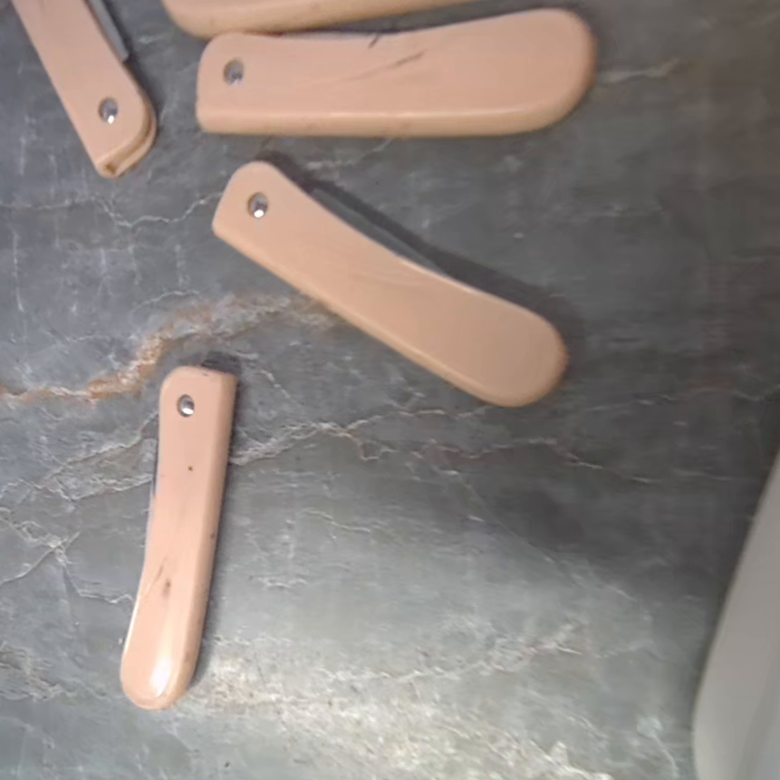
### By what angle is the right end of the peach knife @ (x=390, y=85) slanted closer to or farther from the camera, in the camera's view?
closer by 15 degrees

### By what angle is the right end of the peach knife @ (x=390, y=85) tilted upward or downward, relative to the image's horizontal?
up by 1 degree

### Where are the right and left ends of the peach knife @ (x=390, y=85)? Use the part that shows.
(x=594, y=80) and (x=193, y=90)

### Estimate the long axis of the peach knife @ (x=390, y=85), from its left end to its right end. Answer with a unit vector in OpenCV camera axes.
[0.97, 0.10, -0.22]

